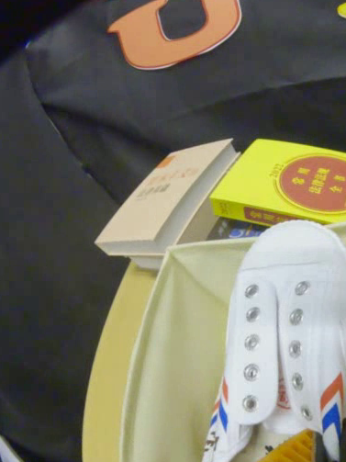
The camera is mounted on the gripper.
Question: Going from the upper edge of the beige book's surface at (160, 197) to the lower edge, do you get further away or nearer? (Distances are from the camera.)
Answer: Nearer.

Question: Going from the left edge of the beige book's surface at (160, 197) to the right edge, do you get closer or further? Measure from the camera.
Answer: Closer.

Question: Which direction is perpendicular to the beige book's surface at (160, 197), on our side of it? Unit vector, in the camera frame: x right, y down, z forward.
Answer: [-0.53, -0.65, -0.54]

